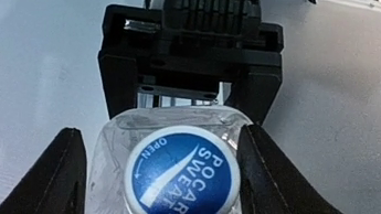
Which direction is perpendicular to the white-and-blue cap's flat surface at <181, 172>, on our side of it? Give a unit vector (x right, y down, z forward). x=0.13, y=-0.21, z=-0.97
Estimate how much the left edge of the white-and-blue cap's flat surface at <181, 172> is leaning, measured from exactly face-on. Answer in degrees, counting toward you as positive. 6
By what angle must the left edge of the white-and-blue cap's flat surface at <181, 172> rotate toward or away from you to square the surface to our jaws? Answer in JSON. {"turn": "away", "degrees": 2}
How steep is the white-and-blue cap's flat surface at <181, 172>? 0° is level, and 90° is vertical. 19 deg.
